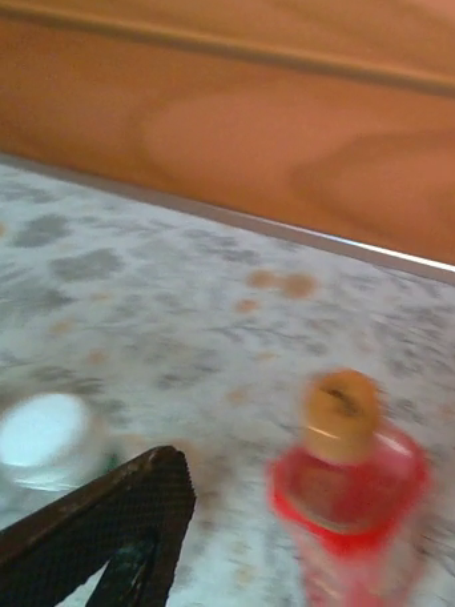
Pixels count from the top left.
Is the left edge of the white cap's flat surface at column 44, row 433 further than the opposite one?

yes

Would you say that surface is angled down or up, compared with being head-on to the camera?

up

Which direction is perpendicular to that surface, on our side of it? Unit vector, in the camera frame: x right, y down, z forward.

[-0.18, -0.65, -0.74]

